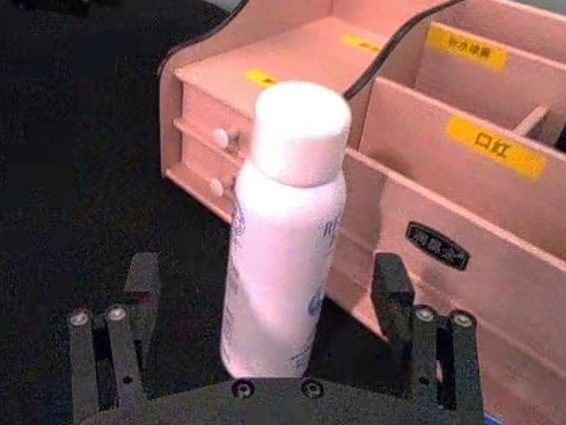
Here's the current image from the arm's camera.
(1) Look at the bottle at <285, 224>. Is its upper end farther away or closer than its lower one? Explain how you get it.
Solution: Ends: upper <309, 82>; lower <257, 382>
Axis, lower to upper (right, down, forward): x=0.14, y=-0.78, z=-0.61
Result: Closer.
